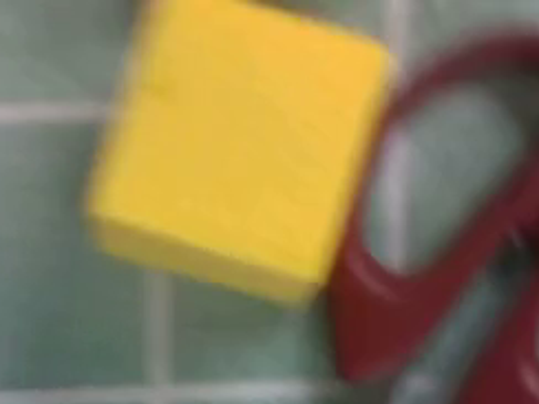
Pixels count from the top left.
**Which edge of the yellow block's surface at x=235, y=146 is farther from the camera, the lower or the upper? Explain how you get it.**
Normal (right, down, forward): (0.06, -0.25, -0.97)
Result: The upper edge

